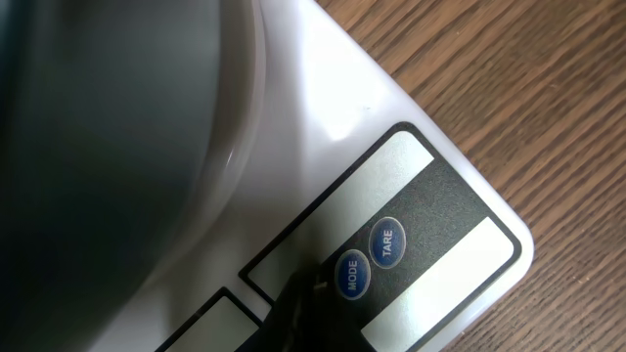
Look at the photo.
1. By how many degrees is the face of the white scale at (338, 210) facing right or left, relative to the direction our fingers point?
1 degree left
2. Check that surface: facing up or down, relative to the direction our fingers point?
up
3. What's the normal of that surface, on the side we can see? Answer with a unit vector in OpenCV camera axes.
[-0.02, 0.06, -1.00]
